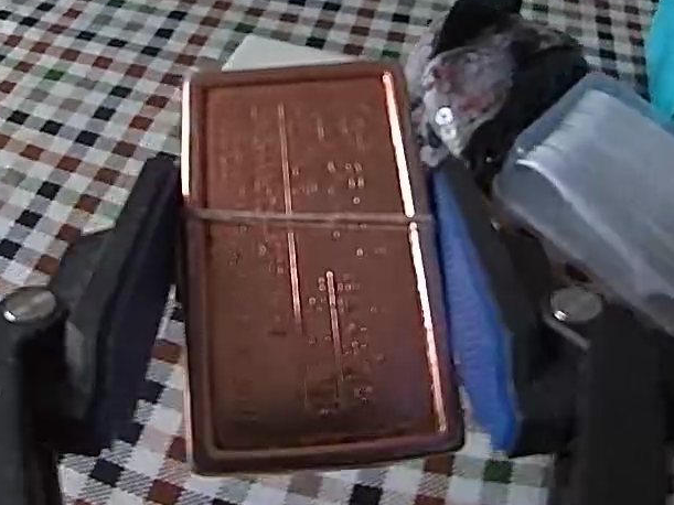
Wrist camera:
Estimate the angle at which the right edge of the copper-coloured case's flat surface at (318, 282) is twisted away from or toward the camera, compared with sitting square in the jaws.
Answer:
Toward by 2°
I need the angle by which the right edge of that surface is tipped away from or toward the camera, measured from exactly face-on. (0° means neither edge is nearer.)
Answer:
0°
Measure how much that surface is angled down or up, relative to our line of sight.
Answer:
Up by 15°
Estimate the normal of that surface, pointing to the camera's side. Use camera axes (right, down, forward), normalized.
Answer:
(0.02, -0.30, -0.95)
